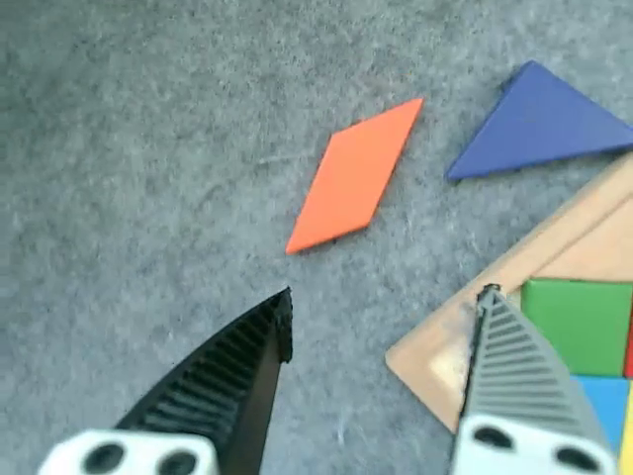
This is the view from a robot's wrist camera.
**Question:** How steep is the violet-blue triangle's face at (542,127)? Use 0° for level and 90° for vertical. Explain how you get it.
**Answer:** Normal (right, down, forward): x=-0.15, y=0.17, z=-0.97
Up: x=-0.14, y=0.17, z=-0.98
Result: 1 deg.

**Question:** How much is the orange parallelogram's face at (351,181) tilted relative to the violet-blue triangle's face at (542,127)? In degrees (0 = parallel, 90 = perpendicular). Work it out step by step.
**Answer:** Normal (right, down, forward): x=-0.19, y=0.13, z=-0.97
Other normal: x=-0.15, y=0.17, z=-0.97
Result: 3 deg.

